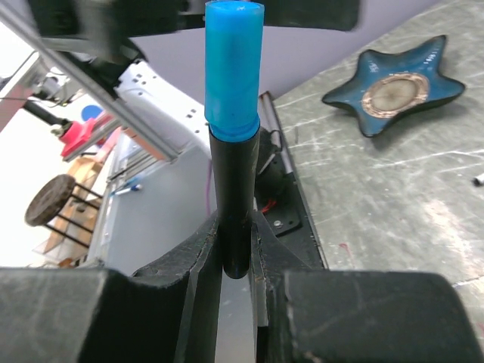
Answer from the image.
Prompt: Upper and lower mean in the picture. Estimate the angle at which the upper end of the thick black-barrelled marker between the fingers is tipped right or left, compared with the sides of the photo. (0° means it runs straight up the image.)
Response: 1° left

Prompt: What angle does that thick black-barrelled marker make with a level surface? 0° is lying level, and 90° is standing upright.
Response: 56°

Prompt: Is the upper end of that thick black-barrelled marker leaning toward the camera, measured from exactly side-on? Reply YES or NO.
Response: YES

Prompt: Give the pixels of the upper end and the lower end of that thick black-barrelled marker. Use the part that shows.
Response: [232, 1] and [237, 277]

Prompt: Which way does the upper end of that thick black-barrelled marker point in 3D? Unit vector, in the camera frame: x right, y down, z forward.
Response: [0.00, -0.78, -0.63]

